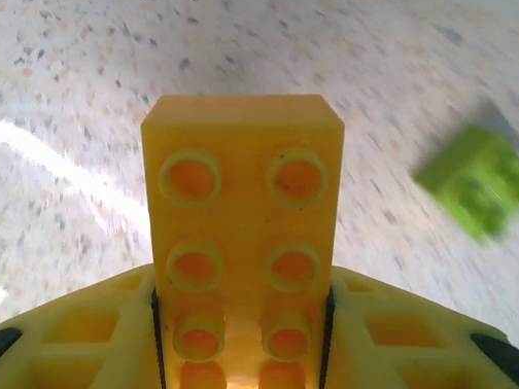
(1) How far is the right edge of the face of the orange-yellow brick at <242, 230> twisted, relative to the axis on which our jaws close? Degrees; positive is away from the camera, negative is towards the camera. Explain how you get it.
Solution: Normal (right, down, forward): (0.02, 0.43, -0.90)
Line between the fingertips: (1.00, 0.00, 0.03)
Result: -1
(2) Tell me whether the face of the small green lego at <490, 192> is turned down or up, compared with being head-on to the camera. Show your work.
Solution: Normal (right, down, forward): (0.15, 0.40, -0.91)
Result: down
